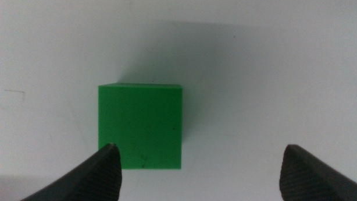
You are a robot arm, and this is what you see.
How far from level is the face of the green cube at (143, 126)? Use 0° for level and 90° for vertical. 2°
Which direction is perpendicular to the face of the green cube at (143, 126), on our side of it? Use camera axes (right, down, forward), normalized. (0.08, 0.05, -1.00)
